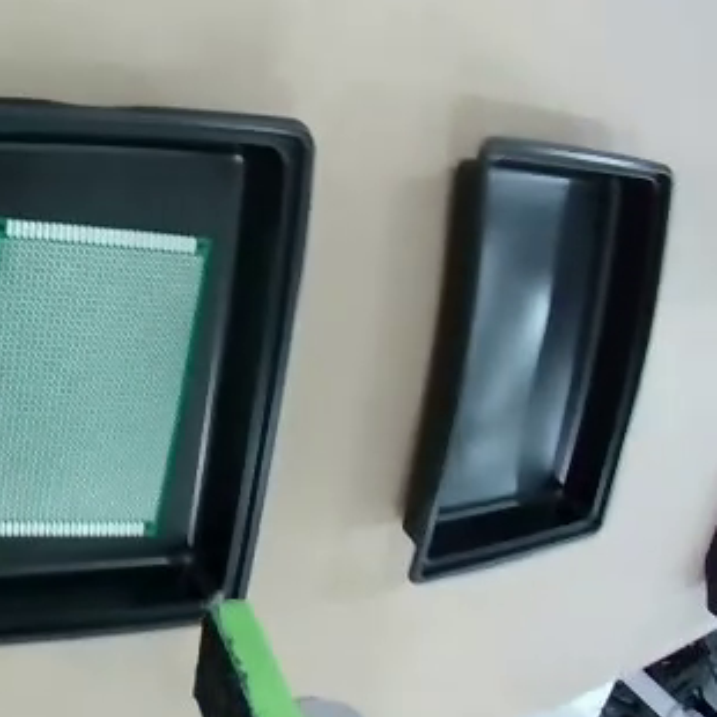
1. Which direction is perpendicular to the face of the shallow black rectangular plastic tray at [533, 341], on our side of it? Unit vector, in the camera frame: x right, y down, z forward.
x=0.54, y=0.32, z=-0.78
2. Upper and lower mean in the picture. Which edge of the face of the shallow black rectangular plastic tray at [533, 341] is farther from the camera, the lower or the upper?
the lower edge
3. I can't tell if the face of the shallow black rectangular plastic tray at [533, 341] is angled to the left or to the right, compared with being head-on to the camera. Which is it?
to the right
